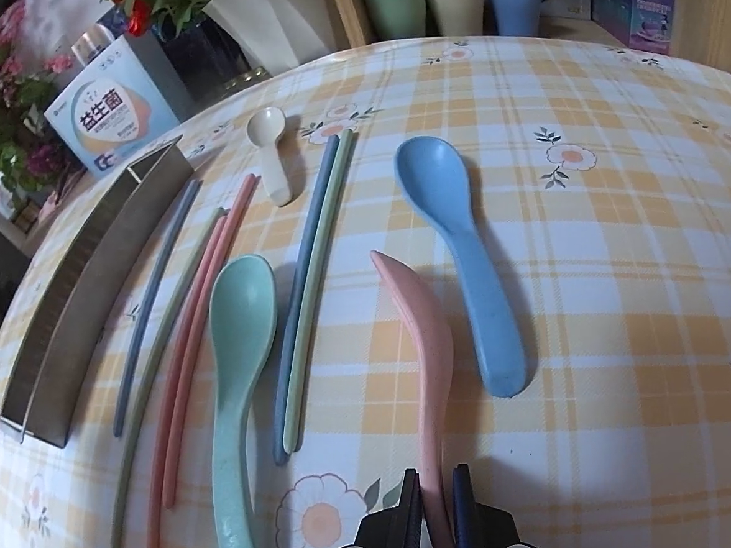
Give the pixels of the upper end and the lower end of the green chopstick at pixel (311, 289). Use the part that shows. (351, 129) and (289, 454)
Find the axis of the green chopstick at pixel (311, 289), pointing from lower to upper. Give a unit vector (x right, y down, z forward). [0.07, -0.77, 0.63]
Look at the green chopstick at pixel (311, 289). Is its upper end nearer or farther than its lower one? Farther
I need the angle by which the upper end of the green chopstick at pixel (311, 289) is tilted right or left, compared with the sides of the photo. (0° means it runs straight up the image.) 11° right
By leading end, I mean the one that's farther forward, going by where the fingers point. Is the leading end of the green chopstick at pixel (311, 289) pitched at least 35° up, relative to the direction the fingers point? Yes
